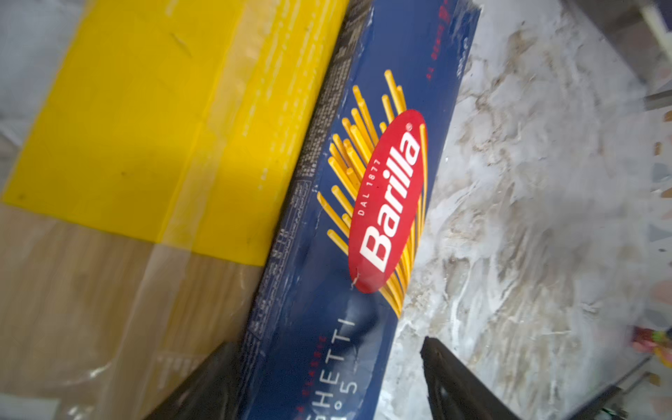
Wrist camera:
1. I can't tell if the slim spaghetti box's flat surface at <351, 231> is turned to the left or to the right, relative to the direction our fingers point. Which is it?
to the right
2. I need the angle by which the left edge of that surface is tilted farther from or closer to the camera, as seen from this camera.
closer to the camera by 29°
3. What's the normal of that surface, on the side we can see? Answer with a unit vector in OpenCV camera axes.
x=0.42, y=-0.02, z=-0.91
